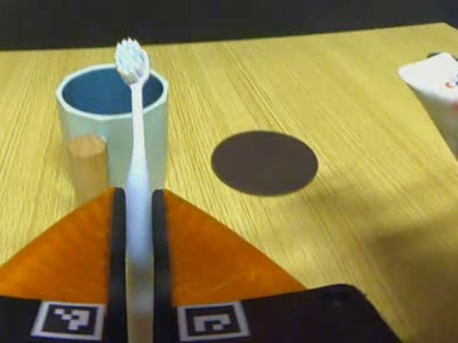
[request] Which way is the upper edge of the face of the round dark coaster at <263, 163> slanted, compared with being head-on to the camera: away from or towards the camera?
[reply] Away from the camera.
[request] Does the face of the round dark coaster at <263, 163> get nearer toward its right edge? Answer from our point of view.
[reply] No.
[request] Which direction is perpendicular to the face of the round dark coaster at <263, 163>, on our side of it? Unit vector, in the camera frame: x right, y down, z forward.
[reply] (0.10, -0.70, -0.71)
